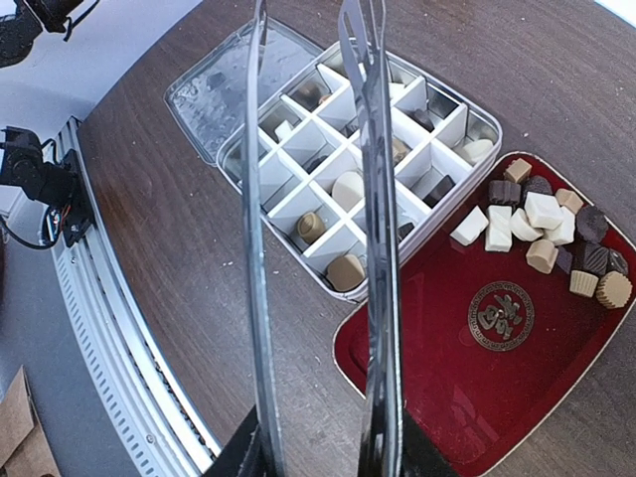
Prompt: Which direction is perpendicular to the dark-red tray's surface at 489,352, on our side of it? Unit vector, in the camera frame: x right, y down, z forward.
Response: [-0.31, -0.26, -0.91]

